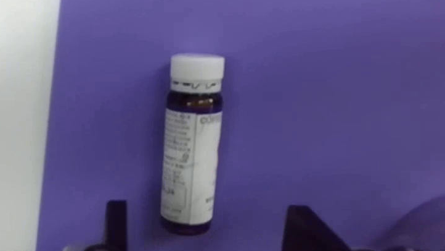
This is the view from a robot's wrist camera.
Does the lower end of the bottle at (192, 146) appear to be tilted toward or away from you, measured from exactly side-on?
away from me
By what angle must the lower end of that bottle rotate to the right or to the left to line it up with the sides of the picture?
turn it 6° to the right
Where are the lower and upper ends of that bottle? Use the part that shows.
(183, 234) and (202, 54)
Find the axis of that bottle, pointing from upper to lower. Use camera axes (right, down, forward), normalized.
x=-0.11, y=0.96, z=0.26
